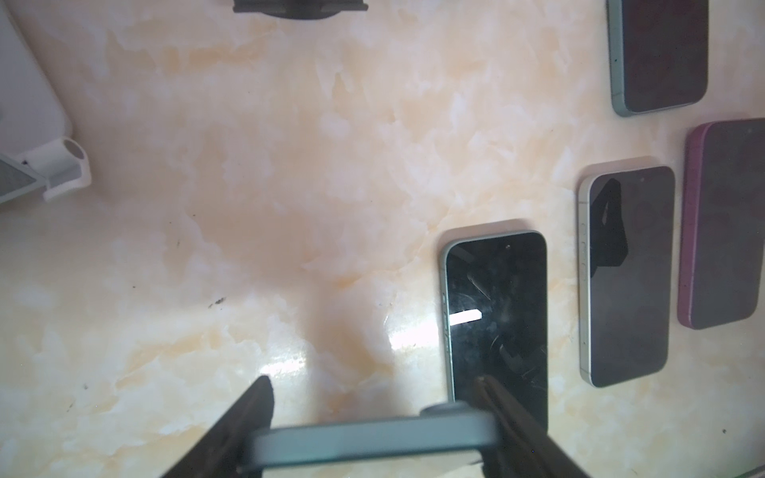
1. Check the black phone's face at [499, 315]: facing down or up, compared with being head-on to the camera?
down
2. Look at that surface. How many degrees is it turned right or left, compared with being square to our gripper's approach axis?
right by 9°
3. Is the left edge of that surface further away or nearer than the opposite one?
nearer
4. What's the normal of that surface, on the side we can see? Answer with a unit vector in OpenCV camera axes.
[0.20, 0.13, -0.97]
